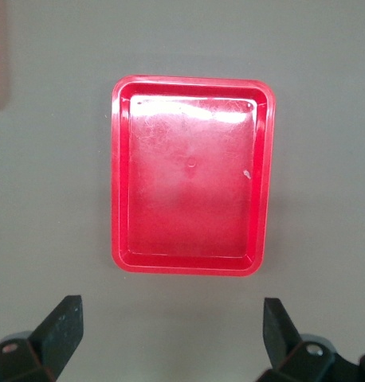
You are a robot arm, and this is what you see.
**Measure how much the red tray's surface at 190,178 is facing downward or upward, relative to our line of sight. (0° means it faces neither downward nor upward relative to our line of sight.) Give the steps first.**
Normal (right, down, forward): (-0.04, 0.15, -0.99)
Result: 7 degrees down.

